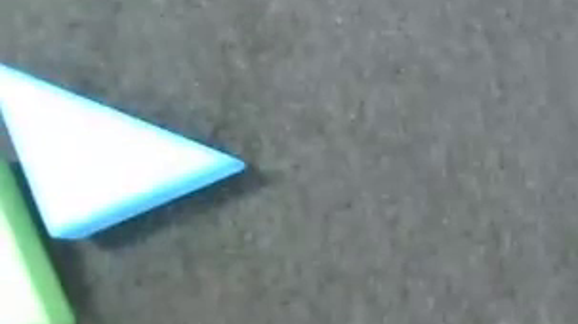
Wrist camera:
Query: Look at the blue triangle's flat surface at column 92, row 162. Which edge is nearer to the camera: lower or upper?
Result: Lower.
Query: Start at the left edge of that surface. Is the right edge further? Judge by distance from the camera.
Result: No.
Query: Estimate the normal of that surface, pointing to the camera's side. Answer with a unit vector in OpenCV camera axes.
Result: (-0.33, -0.16, -0.93)
